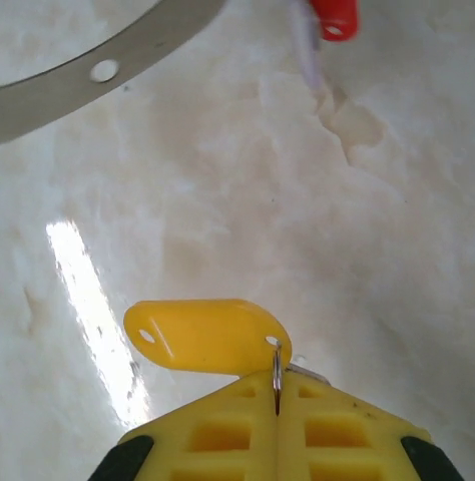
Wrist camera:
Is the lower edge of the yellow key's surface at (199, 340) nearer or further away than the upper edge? further away
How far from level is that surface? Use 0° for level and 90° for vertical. 36 deg
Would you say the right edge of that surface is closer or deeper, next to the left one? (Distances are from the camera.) closer
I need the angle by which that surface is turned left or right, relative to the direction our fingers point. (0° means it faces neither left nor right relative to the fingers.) 17 deg left
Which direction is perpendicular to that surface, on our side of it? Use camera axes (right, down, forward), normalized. [-0.38, 0.36, -0.85]
